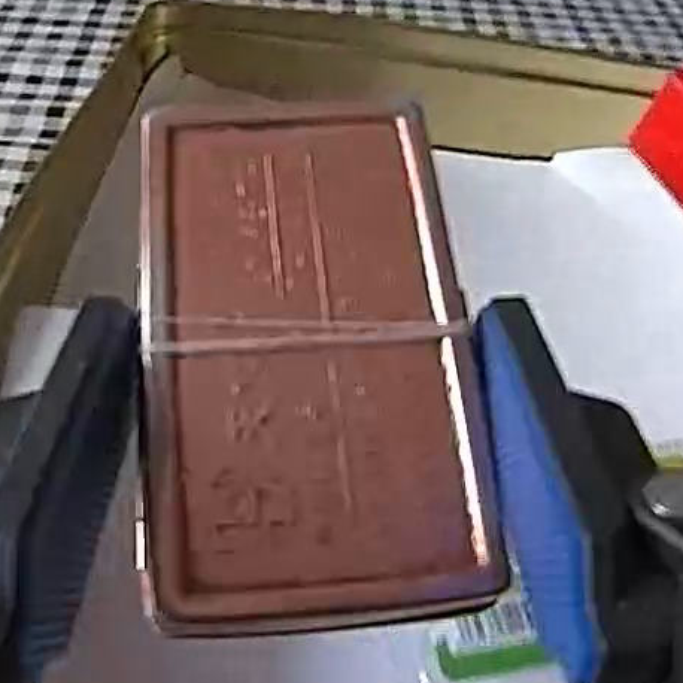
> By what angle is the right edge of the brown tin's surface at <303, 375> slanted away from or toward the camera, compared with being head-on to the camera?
0°
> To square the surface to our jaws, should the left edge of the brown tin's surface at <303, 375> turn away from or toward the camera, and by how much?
turn it toward the camera by 1°
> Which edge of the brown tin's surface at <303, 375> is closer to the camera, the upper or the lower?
lower
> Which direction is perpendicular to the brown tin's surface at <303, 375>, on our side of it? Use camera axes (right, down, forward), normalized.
(0.04, -0.43, -0.90)
